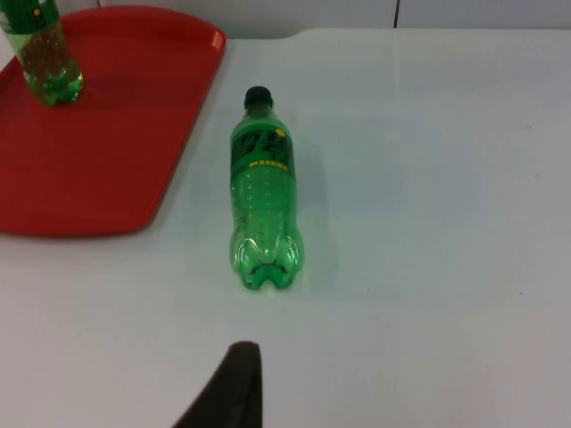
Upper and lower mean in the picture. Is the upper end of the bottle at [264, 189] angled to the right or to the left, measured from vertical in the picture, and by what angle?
to the left by 3°
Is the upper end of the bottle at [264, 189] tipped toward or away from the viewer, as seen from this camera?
away from the viewer
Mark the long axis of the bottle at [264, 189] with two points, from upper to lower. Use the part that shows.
[257, 86] and [270, 289]
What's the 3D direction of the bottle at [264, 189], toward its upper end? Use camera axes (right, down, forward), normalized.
(-0.07, -0.82, 0.57)
